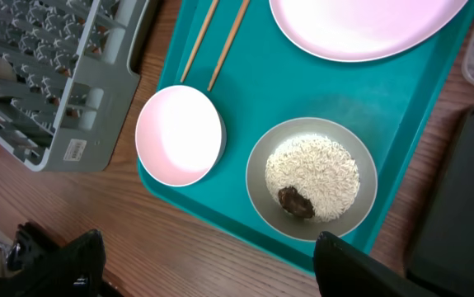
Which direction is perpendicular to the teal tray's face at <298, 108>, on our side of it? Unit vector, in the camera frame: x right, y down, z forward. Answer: (-0.33, 0.01, -0.95)
